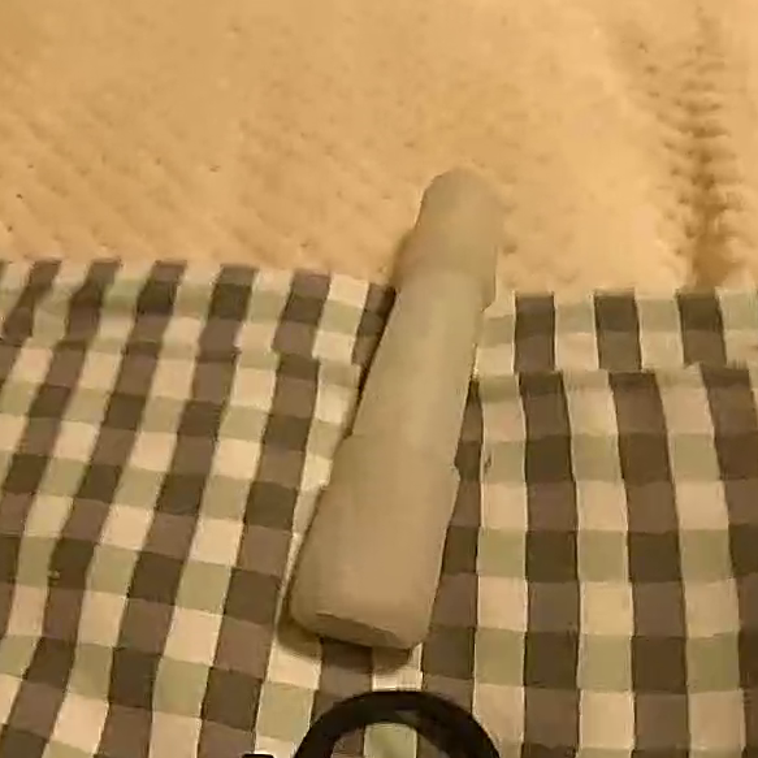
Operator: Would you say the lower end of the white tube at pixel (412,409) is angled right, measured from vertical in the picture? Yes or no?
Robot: no
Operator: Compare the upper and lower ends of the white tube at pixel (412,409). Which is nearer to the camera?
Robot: lower
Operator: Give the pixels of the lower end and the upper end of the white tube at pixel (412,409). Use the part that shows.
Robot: (350,645) and (474,175)
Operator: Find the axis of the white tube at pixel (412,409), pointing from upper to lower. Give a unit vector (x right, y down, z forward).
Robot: x=-0.22, y=0.71, z=-0.67
